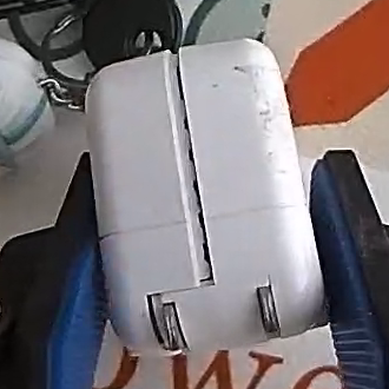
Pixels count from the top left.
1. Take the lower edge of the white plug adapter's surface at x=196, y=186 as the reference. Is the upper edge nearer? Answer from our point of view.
No.
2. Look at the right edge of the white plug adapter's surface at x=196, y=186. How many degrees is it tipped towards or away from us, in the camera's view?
Towards by 7°.
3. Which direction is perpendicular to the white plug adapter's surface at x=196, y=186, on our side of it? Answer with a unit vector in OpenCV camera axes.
x=-0.12, y=-0.17, z=-0.98
